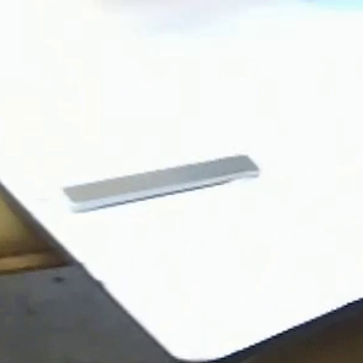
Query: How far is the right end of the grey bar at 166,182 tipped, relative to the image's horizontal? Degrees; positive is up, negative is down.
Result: 11
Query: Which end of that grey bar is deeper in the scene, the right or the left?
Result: right
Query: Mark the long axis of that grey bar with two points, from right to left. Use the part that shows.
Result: 256,164 and 68,201
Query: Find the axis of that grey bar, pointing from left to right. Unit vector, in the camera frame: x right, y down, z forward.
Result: x=0.89, y=-0.27, z=0.37
